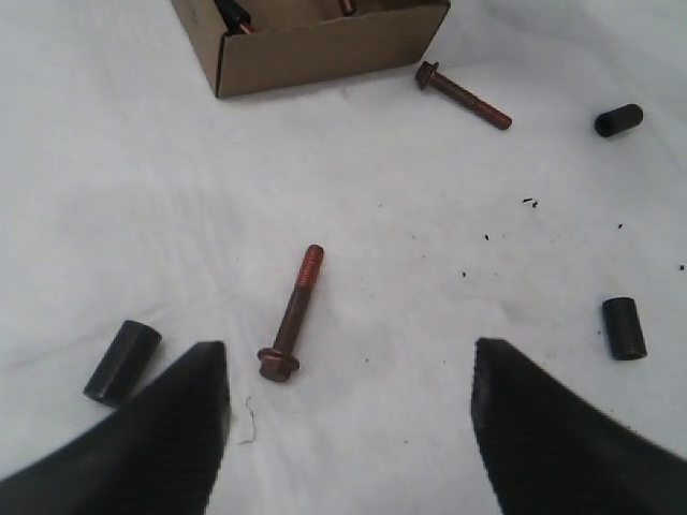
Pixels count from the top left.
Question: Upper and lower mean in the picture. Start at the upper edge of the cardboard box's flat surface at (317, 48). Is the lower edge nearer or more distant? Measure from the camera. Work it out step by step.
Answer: Normal (right, down, forward): [0.43, 0.87, -0.25]
Result: More distant.

